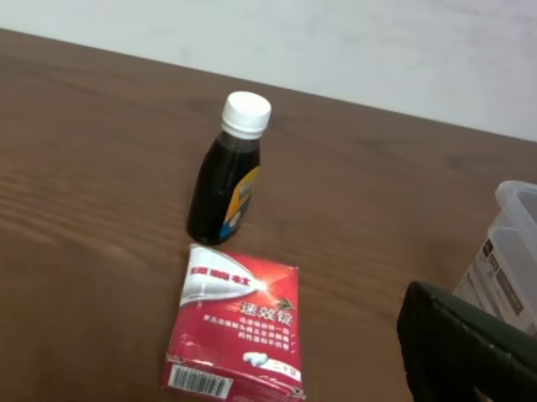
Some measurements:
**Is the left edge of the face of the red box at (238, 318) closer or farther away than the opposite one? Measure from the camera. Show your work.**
Normal (right, down, forward): (0.24, -0.77, -0.59)
Result: closer

